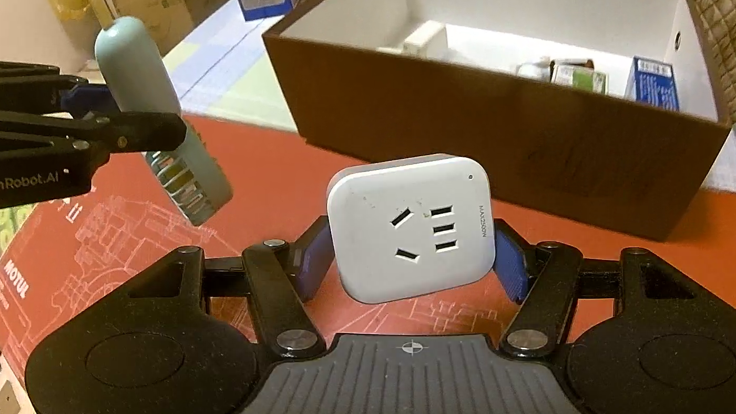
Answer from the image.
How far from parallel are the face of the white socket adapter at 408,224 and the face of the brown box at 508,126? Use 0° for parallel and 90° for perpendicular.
59°
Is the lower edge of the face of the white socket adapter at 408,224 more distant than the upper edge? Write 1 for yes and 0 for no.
1
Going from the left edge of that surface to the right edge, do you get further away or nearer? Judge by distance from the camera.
further away
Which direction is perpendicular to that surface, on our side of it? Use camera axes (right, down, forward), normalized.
[0.08, 0.19, -0.98]
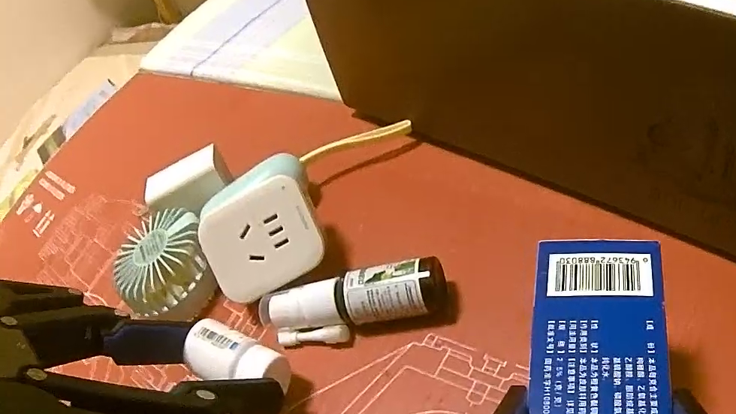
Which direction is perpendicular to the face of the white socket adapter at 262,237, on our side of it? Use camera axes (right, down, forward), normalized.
[0.00, 0.00, -1.00]
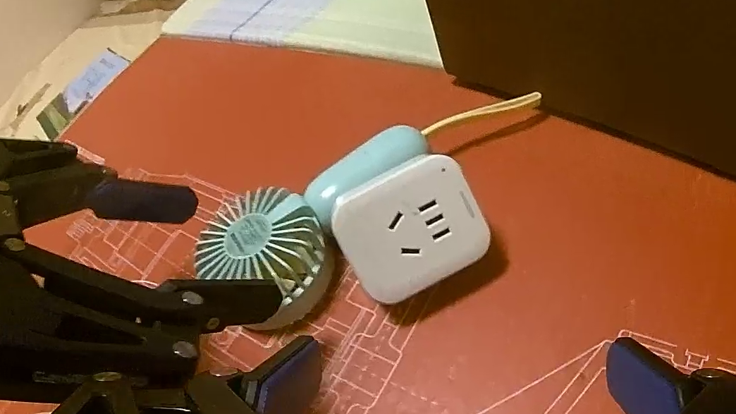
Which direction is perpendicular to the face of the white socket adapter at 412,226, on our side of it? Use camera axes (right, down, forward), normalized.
[0.05, 0.10, -0.99]
